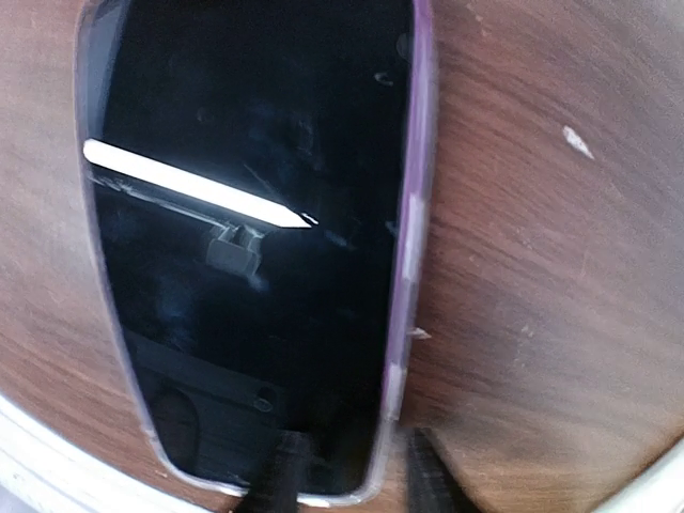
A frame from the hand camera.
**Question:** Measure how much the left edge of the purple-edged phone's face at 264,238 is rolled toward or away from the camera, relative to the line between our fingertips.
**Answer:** 0°

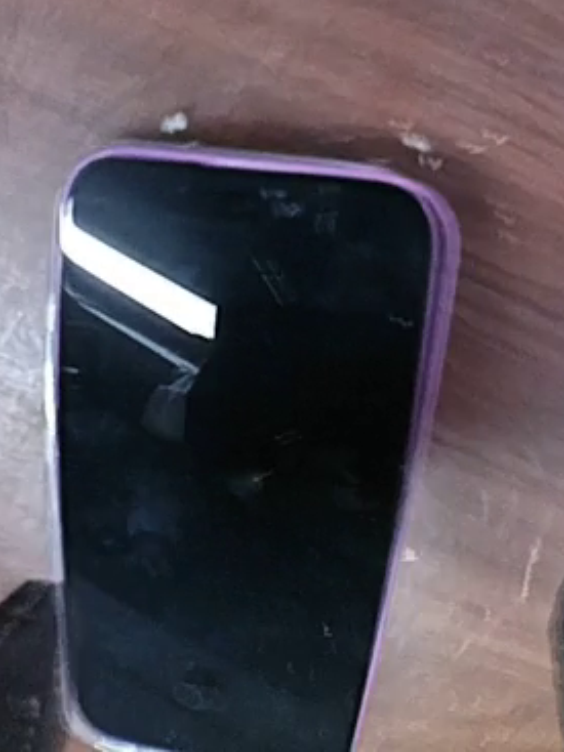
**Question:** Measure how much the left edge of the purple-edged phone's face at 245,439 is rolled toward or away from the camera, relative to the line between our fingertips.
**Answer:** 2° toward

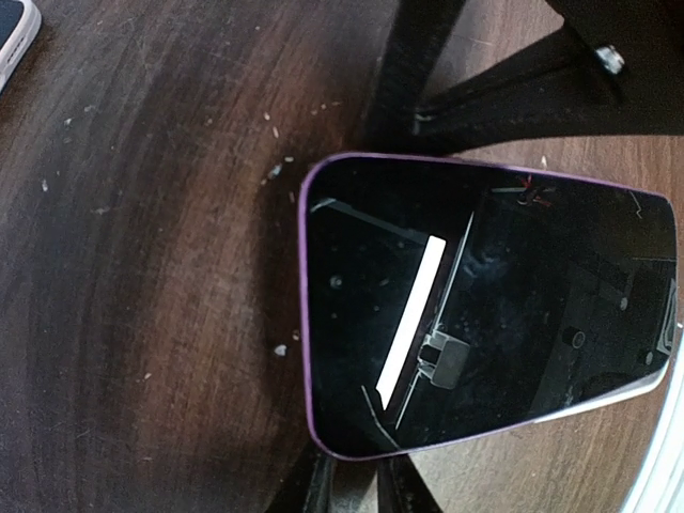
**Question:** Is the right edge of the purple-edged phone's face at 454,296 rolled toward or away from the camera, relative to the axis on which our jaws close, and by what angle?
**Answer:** 11° away

